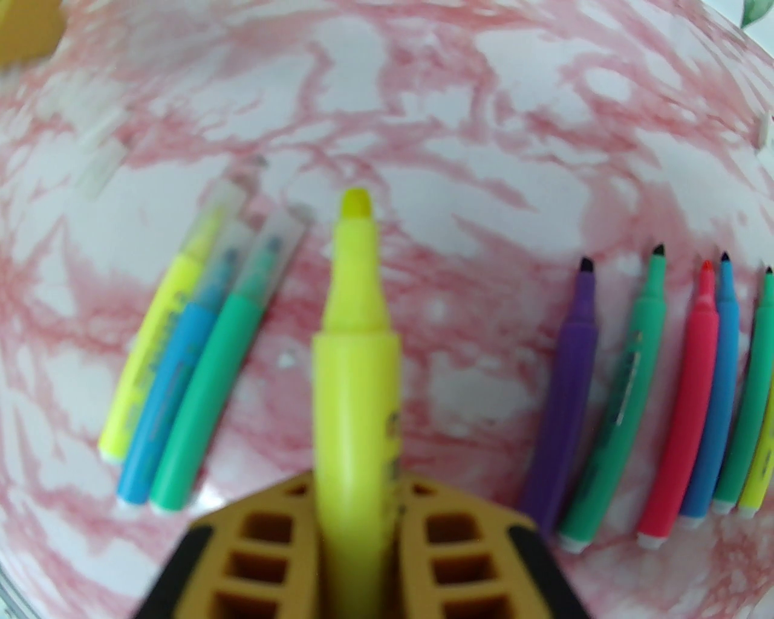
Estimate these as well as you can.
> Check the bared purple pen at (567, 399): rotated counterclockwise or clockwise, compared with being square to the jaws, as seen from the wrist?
Clockwise.
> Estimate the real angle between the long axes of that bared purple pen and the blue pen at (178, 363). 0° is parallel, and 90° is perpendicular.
9 degrees.
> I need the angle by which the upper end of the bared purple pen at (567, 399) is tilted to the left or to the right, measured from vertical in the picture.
12 degrees to the right.
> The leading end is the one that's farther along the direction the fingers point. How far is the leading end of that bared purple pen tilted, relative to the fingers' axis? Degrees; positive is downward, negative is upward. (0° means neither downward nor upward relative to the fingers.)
-51
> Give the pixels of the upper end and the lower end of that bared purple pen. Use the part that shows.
(587, 257) and (527, 535)
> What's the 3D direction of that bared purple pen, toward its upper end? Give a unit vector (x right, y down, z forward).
(0.24, -0.96, 0.17)
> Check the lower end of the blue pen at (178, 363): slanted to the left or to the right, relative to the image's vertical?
To the left.
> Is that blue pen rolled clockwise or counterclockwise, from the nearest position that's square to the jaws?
Clockwise.
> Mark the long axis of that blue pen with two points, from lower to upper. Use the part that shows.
(128, 503) and (244, 224)
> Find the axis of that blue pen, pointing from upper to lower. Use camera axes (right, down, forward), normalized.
(-0.39, 0.90, -0.18)
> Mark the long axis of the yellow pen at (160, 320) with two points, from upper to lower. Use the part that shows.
(233, 183) and (107, 461)
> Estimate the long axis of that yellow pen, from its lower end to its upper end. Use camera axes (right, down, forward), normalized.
(0.42, -0.90, 0.16)
